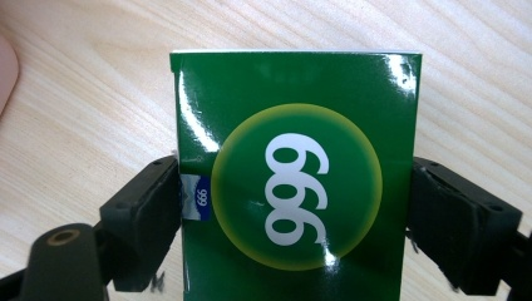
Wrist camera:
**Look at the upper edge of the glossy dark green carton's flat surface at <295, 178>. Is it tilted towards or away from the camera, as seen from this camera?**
Towards.

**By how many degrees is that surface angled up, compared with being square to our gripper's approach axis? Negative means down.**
7

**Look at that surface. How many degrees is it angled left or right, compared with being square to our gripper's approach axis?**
1° left.

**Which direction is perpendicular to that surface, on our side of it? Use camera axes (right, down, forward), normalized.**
(-0.01, 0.19, -0.98)

